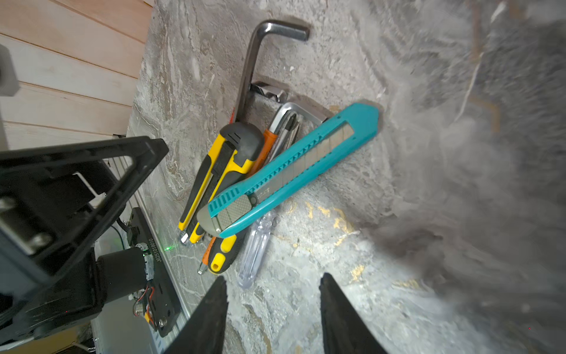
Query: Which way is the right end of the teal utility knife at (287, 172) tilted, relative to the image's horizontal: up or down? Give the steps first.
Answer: Ends: right (377, 109); left (203, 231)
Result: Up
